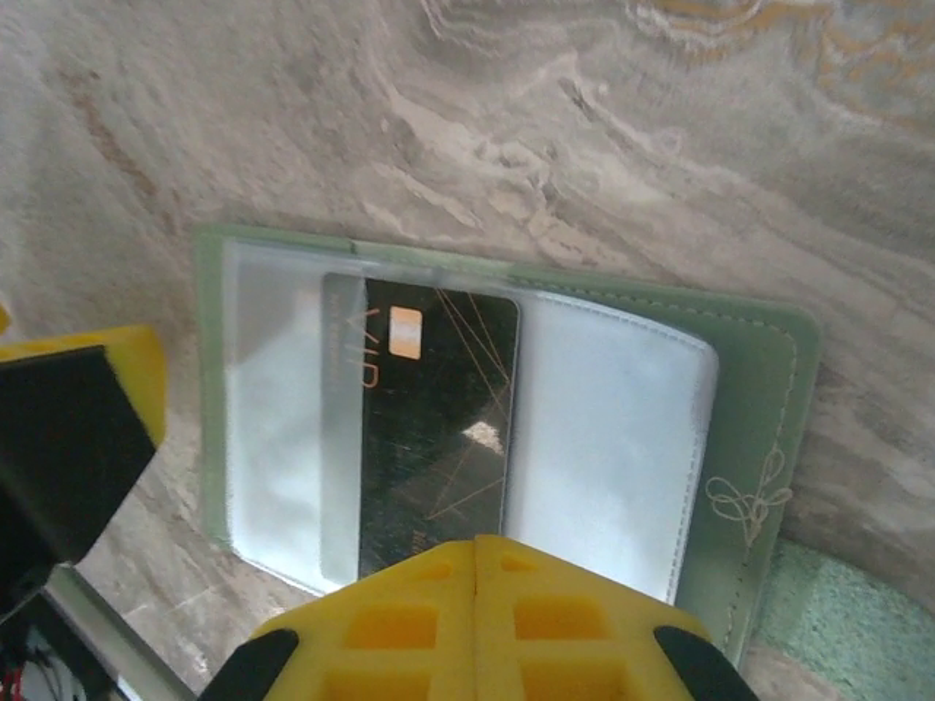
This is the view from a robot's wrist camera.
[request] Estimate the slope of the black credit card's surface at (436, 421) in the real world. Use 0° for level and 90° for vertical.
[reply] 2°
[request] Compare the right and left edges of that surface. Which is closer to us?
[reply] Right
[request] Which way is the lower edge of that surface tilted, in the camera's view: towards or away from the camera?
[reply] Away
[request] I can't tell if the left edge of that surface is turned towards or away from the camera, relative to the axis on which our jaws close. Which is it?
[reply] Away
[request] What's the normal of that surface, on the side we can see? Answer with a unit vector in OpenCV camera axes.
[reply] [-0.54, 0.12, -0.83]
